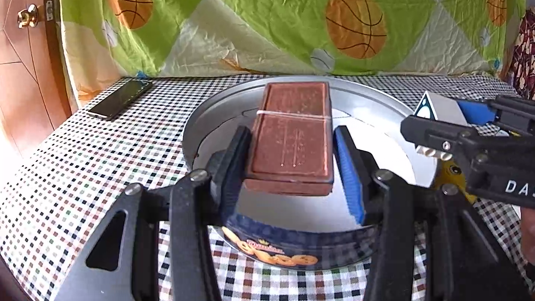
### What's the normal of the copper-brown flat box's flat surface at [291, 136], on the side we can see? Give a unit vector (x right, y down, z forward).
x=-0.12, y=-0.57, z=-0.82

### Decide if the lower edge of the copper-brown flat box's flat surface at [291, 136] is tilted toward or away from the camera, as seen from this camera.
Toward

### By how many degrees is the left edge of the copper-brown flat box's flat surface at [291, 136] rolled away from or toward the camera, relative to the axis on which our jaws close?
3° away

